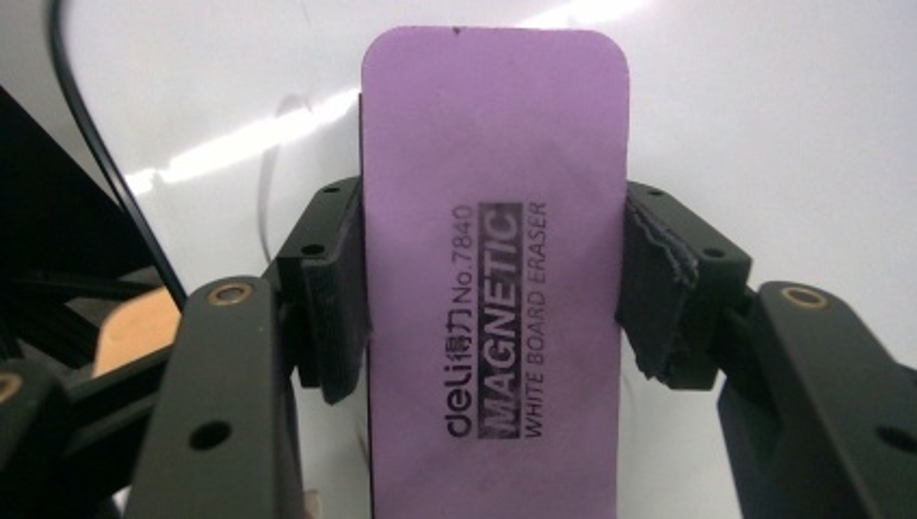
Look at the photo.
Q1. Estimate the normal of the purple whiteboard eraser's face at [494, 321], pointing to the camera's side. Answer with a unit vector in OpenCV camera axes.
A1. (0.08, 0.12, -0.99)

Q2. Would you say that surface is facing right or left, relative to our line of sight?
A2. right

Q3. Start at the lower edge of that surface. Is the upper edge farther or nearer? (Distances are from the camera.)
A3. nearer

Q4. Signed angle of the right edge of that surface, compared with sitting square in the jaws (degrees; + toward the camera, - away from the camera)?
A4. -5

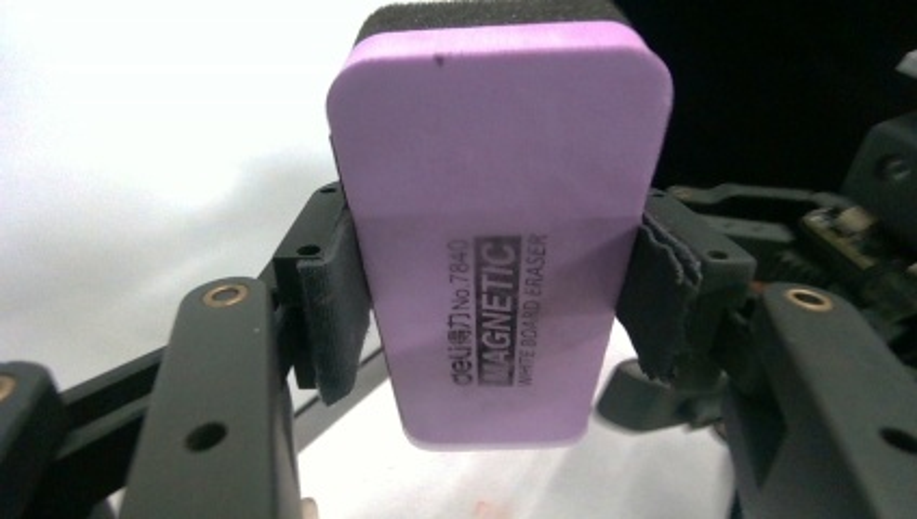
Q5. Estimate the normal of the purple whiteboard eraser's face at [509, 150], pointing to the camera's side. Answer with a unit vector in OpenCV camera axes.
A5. (-0.05, 0.59, -0.81)

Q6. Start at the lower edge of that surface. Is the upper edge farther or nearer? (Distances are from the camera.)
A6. nearer

